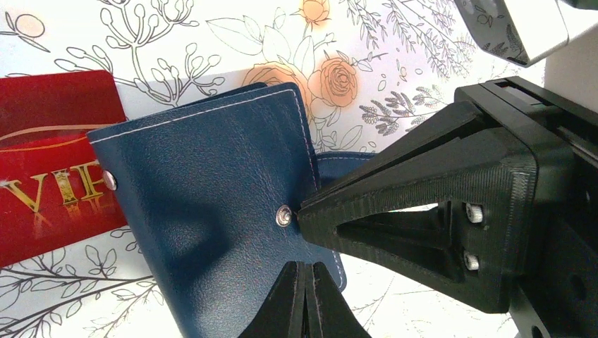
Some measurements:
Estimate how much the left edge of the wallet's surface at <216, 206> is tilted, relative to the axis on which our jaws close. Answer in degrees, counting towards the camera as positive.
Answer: 38
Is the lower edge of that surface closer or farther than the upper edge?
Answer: farther
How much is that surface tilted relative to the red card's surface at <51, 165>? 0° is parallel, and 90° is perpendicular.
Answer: 4°
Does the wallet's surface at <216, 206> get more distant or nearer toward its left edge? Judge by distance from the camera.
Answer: nearer
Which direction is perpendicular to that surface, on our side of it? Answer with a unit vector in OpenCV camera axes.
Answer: x=0.59, y=0.08, z=-0.80
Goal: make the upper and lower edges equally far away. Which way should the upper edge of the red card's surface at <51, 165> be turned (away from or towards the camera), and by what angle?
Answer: turn it away from the camera by 1°
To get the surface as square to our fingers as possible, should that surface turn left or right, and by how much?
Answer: turn it left by 38°
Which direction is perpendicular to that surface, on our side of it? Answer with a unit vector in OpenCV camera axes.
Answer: x=0.56, y=0.02, z=-0.83
